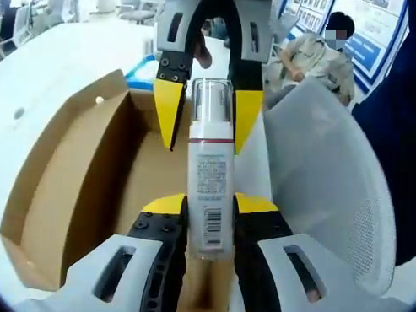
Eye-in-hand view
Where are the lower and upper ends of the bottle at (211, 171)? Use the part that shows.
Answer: (208, 260) and (213, 79)
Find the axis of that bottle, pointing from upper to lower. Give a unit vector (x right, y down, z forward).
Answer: x=-0.03, y=1.00, z=-0.07
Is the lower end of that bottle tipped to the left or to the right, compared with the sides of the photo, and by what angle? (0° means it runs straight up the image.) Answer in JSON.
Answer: {"direction": "left", "degrees": 2}
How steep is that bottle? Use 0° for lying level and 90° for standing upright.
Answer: 30 degrees
